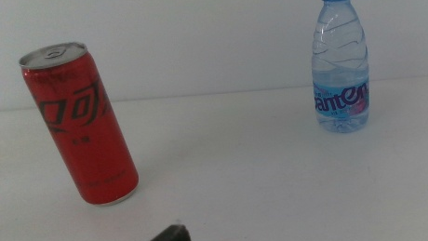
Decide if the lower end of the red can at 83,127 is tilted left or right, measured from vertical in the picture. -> Right
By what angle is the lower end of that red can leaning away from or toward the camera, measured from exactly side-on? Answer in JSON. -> {"direction": "away", "degrees": 29}
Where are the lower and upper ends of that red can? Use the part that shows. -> 117,202 and 47,46
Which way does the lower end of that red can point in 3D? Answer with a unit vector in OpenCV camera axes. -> [0.18, 0.84, 0.52]
